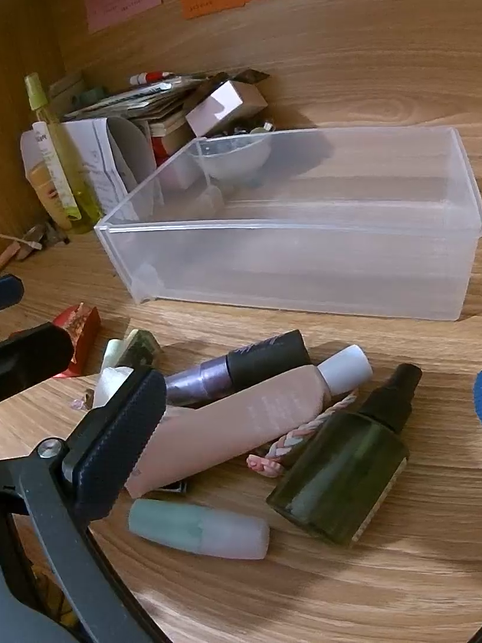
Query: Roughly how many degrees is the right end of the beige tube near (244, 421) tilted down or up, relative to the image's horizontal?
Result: 26° up
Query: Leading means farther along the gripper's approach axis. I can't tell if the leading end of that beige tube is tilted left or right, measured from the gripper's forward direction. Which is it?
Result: Right
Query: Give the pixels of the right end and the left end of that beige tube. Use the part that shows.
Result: (364, 355) and (120, 476)
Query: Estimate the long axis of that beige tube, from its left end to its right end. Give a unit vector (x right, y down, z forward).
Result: [0.90, -0.44, 0.06]
